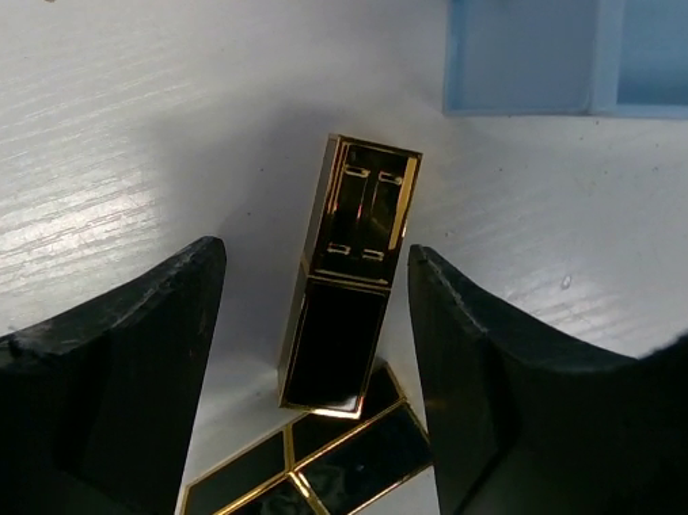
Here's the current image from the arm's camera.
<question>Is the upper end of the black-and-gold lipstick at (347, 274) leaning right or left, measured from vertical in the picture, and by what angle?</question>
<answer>Right by 12 deg.</answer>
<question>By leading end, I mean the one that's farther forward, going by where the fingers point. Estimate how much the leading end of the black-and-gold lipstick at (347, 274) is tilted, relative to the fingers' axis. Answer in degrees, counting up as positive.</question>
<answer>45</answer>
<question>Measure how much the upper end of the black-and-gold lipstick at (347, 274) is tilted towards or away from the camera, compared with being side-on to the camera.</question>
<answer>Towards by 15 deg.</answer>
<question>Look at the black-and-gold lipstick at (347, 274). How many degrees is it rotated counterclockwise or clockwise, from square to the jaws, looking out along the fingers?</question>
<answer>Clockwise by 16 deg.</answer>
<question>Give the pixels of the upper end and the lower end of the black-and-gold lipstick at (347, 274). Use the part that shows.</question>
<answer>(376, 142) and (316, 415)</answer>
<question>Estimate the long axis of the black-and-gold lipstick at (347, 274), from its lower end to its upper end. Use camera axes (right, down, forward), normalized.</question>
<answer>x=0.21, y=-0.95, z=-0.21</answer>
